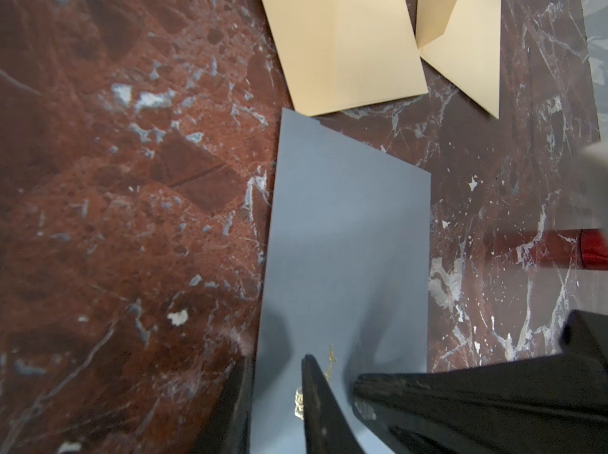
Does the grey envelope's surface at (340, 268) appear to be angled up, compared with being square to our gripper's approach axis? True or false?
True.
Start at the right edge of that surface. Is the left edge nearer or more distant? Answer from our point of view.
Nearer.
